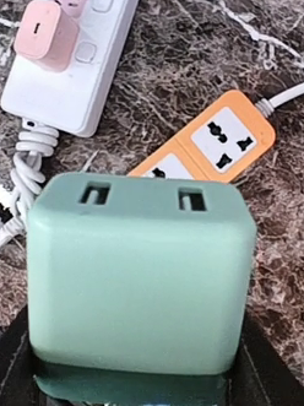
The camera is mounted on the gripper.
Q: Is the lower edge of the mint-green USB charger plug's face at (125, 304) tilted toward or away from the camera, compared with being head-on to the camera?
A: Away.
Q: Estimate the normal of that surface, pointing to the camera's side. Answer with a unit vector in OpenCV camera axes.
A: [-0.06, 0.29, -0.95]
